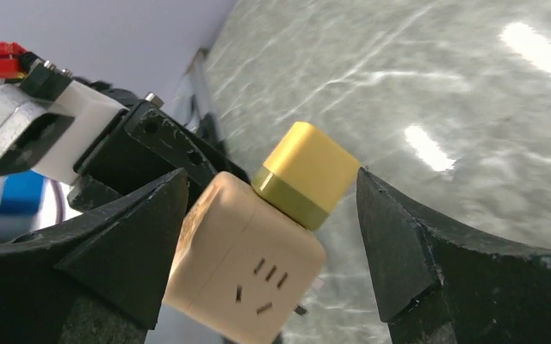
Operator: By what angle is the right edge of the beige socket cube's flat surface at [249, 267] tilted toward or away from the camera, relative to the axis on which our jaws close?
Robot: Away by 16°
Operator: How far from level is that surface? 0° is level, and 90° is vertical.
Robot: 70°
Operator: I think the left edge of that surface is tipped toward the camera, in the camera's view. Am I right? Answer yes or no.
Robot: Yes
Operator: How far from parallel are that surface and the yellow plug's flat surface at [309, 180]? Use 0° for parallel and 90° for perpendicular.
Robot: 13°
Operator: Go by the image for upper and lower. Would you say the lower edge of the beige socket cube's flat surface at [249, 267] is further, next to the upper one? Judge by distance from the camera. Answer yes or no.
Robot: Yes
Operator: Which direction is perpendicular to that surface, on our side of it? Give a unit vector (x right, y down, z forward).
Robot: x=0.24, y=0.14, z=-0.96
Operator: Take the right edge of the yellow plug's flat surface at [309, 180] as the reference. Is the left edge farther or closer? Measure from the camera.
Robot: Closer
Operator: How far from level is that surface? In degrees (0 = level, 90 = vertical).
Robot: 72°
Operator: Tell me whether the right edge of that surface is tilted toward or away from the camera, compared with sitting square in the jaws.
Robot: Away
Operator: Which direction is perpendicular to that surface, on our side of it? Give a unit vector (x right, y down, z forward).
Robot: x=0.31, y=-0.07, z=-0.95
